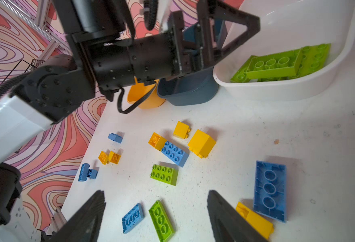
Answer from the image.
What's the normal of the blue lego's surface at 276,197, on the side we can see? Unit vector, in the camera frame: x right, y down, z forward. x=-0.61, y=-0.48, z=-0.63
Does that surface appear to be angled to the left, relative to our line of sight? Yes
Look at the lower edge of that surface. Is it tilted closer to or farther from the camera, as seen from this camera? Closer to the camera
